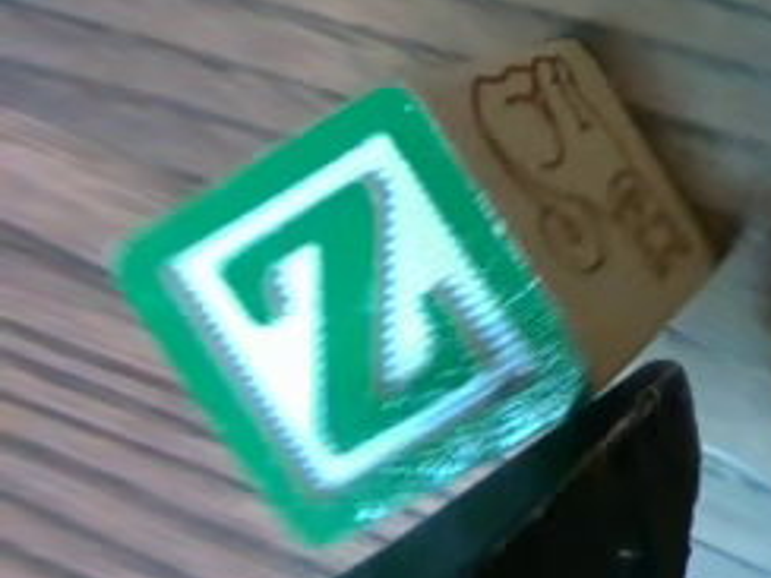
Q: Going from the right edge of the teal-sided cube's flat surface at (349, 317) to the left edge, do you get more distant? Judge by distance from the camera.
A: yes
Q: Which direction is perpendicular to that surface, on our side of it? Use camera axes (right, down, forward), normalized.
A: (-0.53, 0.31, -0.79)
